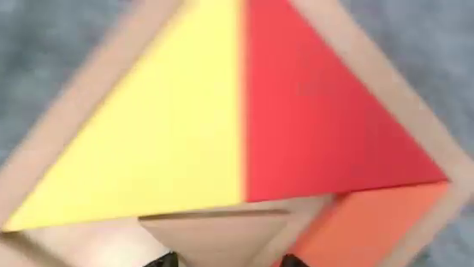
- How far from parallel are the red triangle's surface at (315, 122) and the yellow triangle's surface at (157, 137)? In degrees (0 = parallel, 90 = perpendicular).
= 2°
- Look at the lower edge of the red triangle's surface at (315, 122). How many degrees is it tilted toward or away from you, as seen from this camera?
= away from me by 1°
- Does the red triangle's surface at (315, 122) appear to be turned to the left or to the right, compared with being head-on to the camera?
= to the right
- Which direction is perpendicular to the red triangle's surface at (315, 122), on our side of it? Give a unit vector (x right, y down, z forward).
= [0.23, 0.03, -0.97]
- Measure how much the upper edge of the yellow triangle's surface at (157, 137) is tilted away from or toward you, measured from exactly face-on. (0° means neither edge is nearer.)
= toward me by 2°
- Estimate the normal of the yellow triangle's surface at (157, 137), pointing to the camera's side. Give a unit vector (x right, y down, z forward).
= [0.21, 0.03, -0.98]
